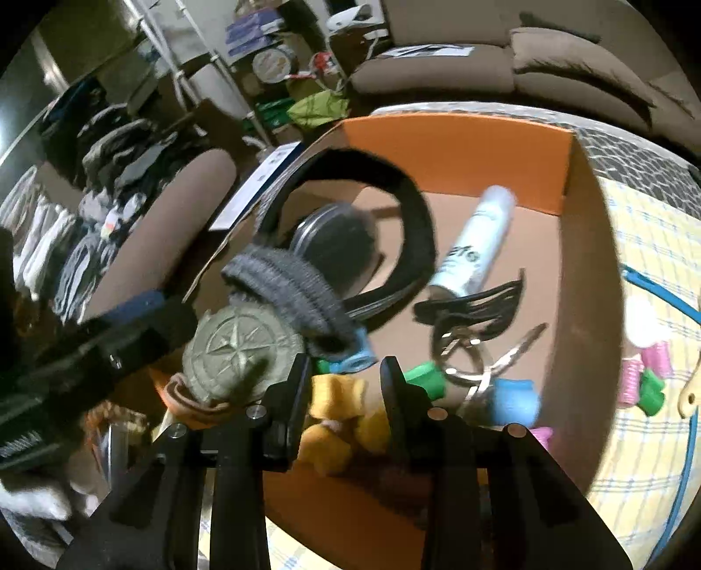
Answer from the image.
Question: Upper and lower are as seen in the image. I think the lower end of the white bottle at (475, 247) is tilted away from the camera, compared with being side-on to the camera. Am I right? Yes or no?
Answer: no

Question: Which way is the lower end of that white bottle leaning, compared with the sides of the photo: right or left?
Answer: left

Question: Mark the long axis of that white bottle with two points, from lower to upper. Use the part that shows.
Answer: (439, 304) and (506, 188)

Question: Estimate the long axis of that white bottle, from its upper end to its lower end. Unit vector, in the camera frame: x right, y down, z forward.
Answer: x=-0.62, y=0.74, z=-0.27

